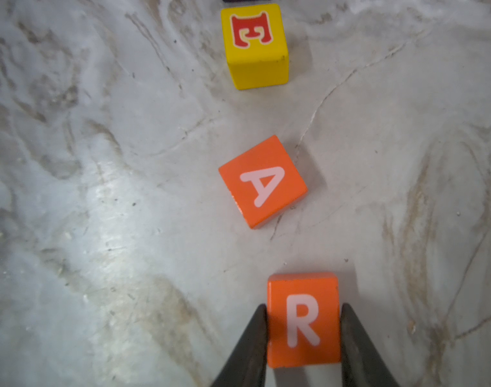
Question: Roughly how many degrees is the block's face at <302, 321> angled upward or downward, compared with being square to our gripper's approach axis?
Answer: upward by 38°

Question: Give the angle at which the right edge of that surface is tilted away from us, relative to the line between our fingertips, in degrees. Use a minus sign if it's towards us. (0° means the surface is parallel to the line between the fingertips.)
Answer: 2

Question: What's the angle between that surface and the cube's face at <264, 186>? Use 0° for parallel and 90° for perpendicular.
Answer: 3°

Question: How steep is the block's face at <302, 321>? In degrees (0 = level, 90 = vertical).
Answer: 3°

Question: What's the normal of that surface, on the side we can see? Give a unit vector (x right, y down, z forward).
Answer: [-0.24, -0.19, -0.95]

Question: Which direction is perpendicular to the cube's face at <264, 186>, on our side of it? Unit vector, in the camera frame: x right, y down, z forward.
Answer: [-0.19, -0.18, -0.97]

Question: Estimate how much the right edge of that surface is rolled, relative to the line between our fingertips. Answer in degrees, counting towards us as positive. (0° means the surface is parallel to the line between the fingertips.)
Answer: -4

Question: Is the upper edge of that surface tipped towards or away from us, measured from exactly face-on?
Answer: away from us

